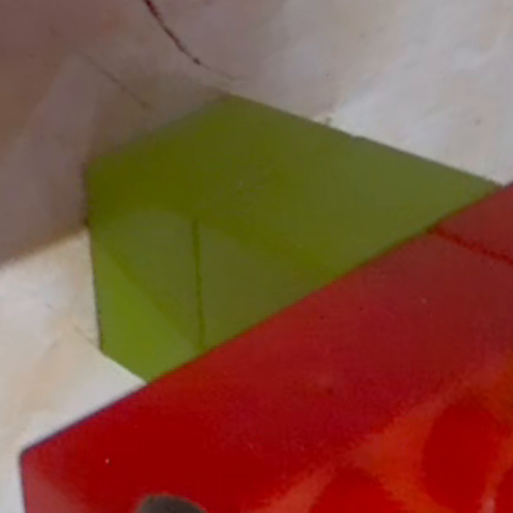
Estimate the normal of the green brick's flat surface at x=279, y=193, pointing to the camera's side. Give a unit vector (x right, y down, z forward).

(-0.04, -0.83, -0.55)

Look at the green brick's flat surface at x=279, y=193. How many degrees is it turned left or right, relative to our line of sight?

5° left.

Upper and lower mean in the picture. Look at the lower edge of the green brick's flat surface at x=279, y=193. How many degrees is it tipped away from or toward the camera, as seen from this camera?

59° toward.

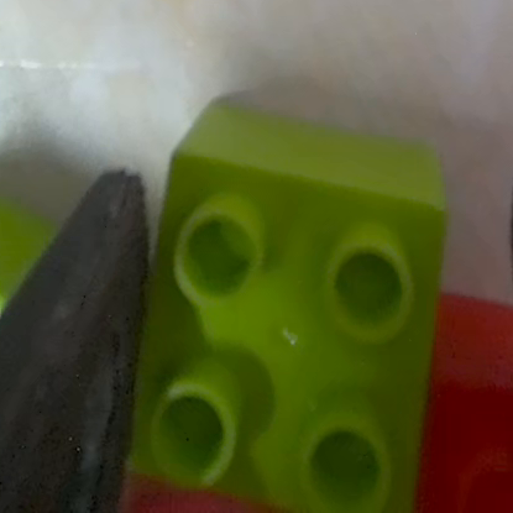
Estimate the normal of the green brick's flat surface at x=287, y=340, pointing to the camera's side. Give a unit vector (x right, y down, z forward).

(-0.17, 0.31, -0.93)

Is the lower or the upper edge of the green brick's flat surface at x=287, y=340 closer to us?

Upper.

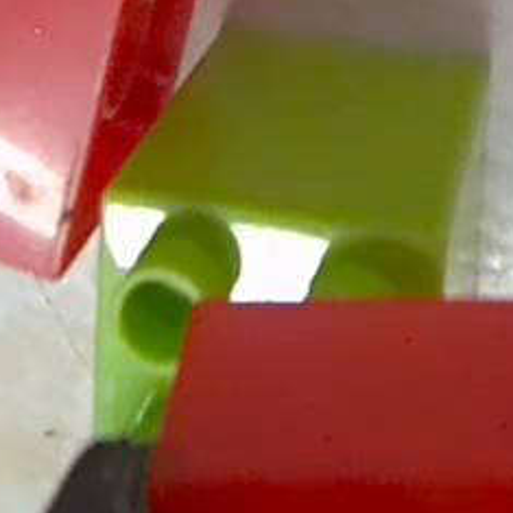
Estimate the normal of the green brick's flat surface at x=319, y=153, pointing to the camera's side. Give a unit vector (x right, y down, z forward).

(0.08, -0.86, -0.50)

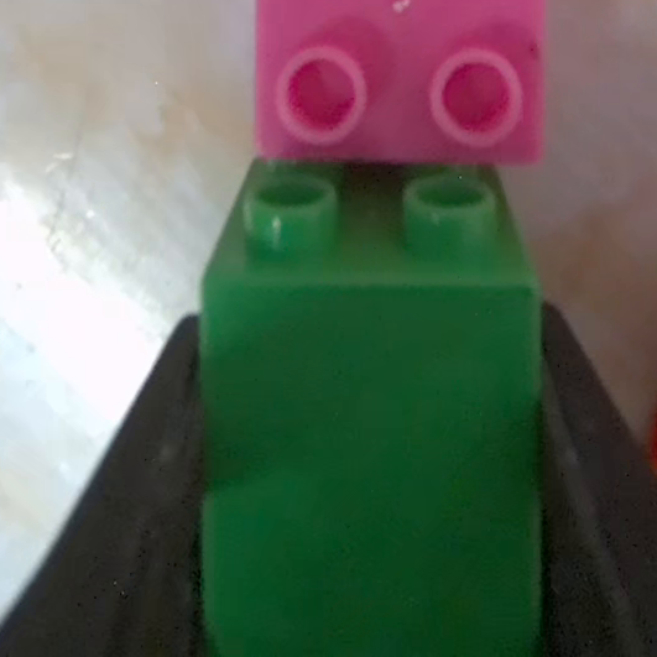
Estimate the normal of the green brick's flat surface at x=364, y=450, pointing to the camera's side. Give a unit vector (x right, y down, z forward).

(-0.06, 0.43, -0.90)

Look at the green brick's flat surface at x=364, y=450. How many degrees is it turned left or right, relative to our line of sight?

1° left.

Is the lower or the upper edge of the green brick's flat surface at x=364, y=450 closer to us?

Upper.

